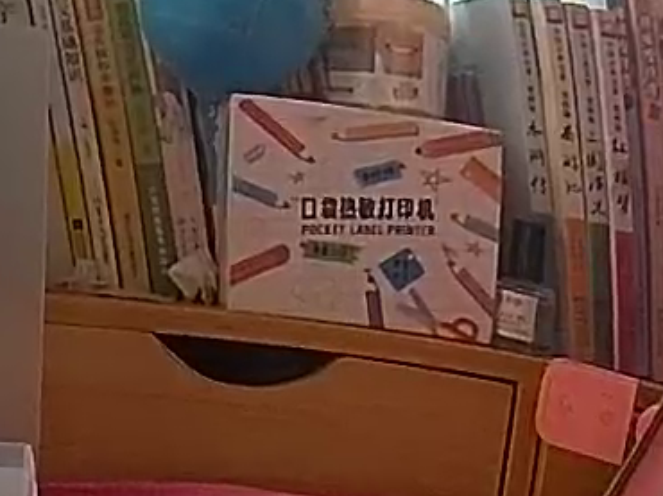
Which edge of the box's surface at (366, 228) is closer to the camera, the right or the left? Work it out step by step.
Normal (right, down, forward): (0.18, -0.02, -0.98)
Result: the left edge
